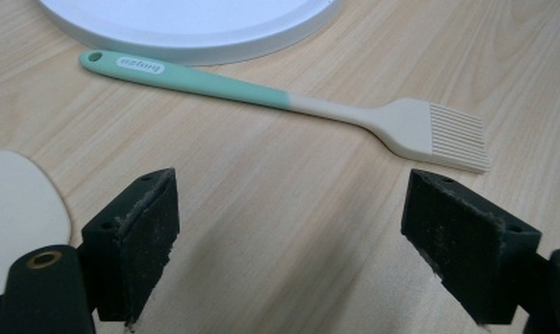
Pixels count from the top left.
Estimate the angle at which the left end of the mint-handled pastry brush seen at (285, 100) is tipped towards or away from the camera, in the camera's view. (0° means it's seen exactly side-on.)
Away by 3°
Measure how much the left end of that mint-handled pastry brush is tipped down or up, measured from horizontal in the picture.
Up by 12°
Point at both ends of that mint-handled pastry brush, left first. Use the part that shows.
(80, 56) and (496, 148)
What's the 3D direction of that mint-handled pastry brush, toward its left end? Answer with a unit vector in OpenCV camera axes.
[-0.97, -0.23, 0.00]
